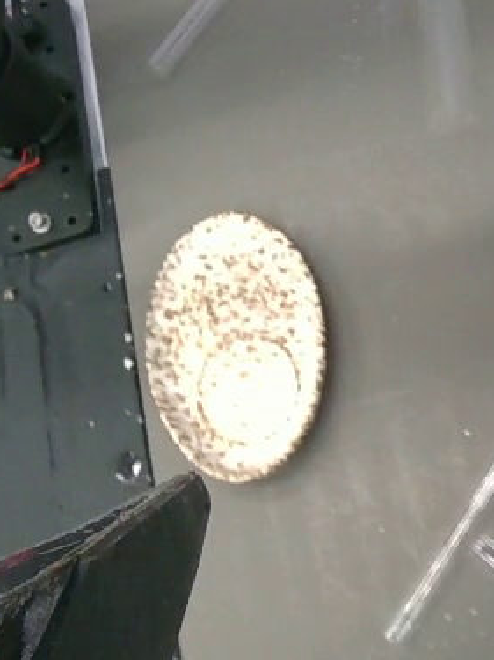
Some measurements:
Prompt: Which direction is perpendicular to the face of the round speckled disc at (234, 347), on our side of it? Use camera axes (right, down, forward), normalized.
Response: (-0.37, -0.30, -0.88)

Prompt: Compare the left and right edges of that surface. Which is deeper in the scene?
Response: left

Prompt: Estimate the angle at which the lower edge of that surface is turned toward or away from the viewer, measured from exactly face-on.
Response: 17 degrees toward

